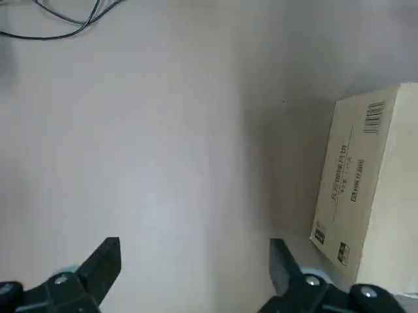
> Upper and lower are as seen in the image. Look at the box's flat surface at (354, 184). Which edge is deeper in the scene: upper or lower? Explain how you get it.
Normal (right, down, forward): x=-0.98, y=-0.17, z=0.01
Result: Upper
